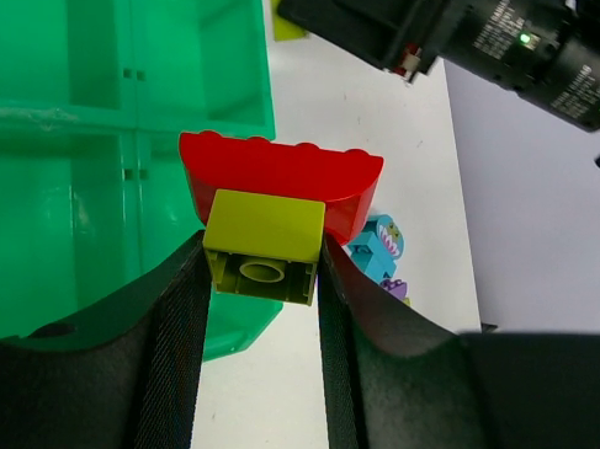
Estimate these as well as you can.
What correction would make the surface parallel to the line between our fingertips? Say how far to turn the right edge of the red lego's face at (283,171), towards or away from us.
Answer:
0°.
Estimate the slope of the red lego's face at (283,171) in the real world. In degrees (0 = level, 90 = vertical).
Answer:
49°.
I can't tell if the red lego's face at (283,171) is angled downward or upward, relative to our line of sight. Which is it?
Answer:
Up.
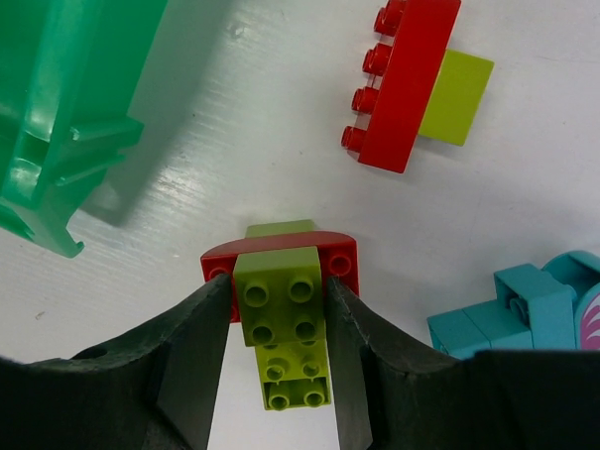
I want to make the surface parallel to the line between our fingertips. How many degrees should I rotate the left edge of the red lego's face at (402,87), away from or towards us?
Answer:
Turn it away from us by 1°.
